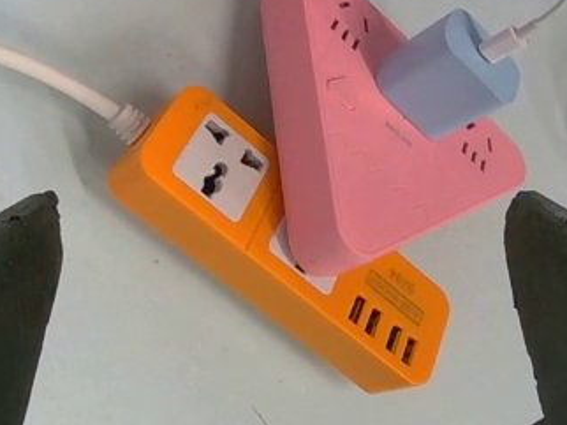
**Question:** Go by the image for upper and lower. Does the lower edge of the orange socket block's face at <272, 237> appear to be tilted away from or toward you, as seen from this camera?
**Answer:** toward me

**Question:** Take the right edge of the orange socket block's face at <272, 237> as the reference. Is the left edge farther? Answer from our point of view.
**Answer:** no

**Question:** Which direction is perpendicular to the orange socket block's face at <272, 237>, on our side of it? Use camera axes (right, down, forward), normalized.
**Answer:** (0.55, -0.24, -0.80)

